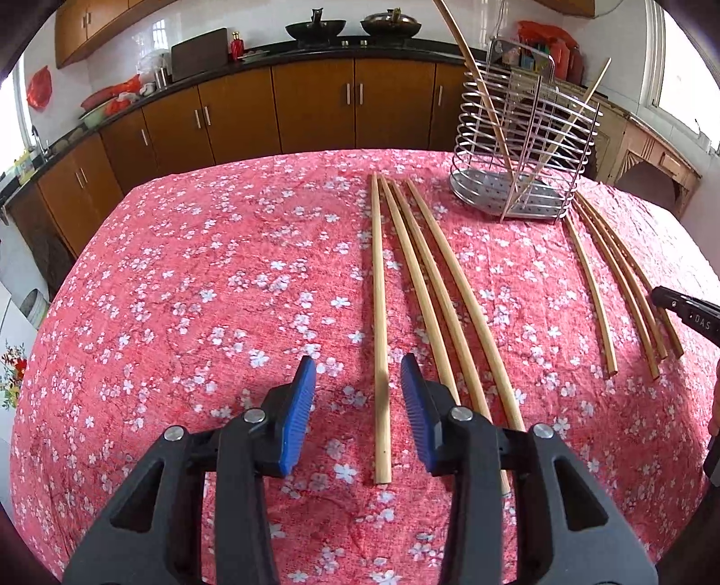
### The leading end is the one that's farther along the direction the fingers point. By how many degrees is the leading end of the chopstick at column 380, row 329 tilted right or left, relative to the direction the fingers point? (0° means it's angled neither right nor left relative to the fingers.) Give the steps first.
Ends: upper column 373, row 173; lower column 382, row 483
Axis, lower to upper (right, down, forward): (0.02, -0.77, 0.63)
Fingers: (-0.01, -0.26, 0.96)
Result: 2° right

